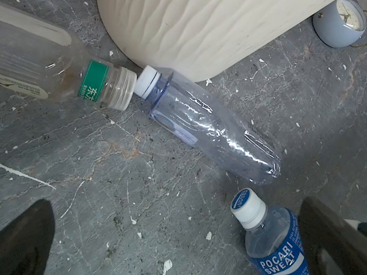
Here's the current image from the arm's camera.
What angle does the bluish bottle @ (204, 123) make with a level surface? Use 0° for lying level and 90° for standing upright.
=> 2 degrees.
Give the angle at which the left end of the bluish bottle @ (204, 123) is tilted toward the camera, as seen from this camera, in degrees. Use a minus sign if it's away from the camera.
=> 16
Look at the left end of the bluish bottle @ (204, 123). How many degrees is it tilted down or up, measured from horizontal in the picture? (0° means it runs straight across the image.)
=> 37 degrees up.
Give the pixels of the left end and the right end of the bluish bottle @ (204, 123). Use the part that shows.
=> (139, 74) and (277, 179)
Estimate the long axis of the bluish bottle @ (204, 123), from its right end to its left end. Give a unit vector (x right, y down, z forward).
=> x=-0.81, y=-0.55, z=-0.21
